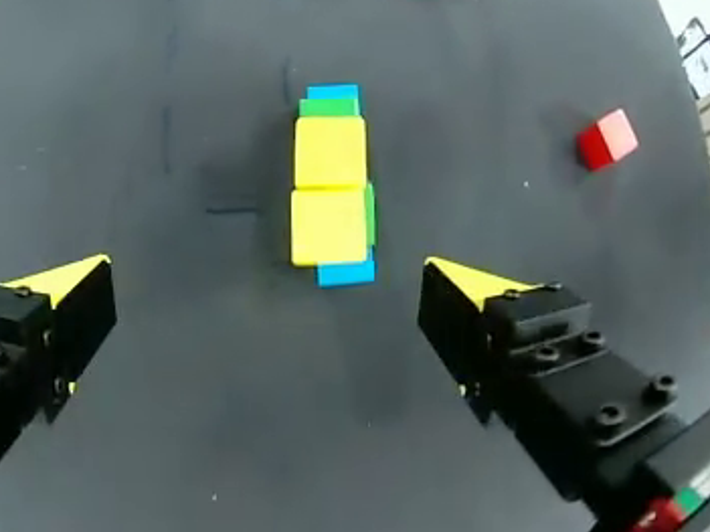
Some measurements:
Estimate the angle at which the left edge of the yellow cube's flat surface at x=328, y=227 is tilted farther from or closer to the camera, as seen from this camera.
Closer to the camera by 3 deg
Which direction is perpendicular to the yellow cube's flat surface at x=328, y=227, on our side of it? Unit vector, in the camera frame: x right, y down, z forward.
[0.12, 0.01, -0.99]
